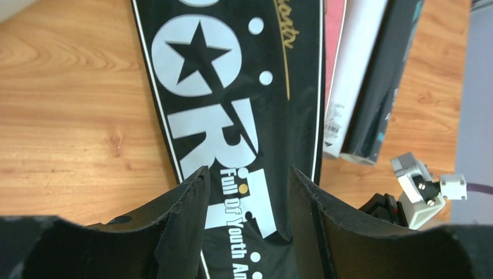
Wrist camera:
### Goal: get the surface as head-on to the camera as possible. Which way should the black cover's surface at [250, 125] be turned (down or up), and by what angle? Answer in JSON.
{"turn": "up", "degrees": 5}

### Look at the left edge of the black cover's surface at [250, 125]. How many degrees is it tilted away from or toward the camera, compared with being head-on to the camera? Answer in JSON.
{"direction": "toward", "degrees": 6}

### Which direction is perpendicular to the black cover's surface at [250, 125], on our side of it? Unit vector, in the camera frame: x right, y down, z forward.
[0.09, 0.14, -0.99]

